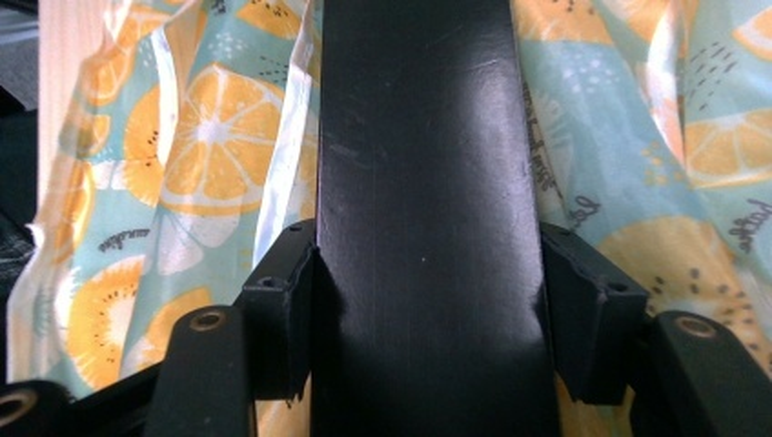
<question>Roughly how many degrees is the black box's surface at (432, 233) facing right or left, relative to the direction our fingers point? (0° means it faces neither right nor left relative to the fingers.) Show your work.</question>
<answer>Normal (right, down, forward): [-0.05, -0.27, -0.96]
Fingers: [-0.01, -0.31, 0.95]
Result: 4° left.</answer>
